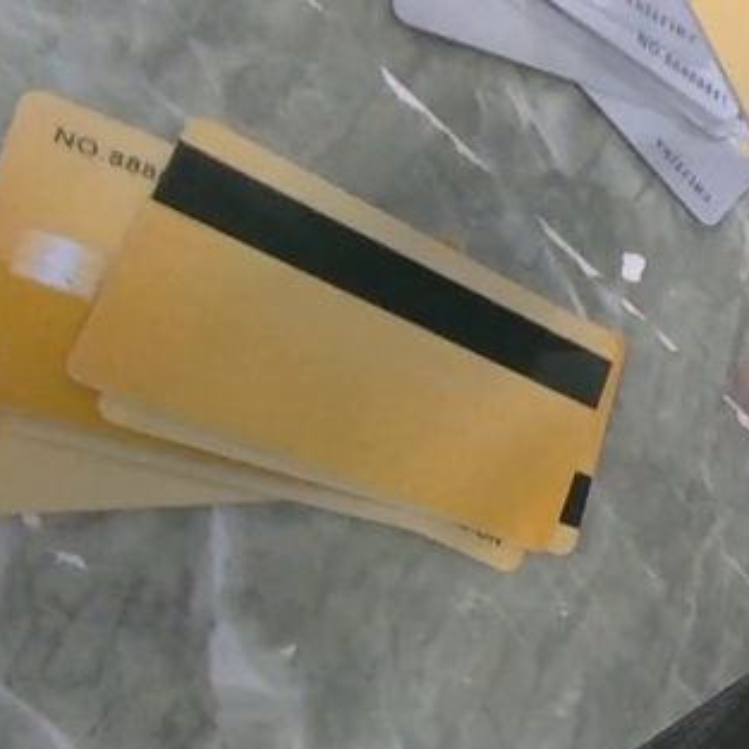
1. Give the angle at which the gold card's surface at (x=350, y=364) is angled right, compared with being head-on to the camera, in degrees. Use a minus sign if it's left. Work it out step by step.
Normal (right, down, forward): x=0.25, y=-0.20, z=-0.95
Result: 14
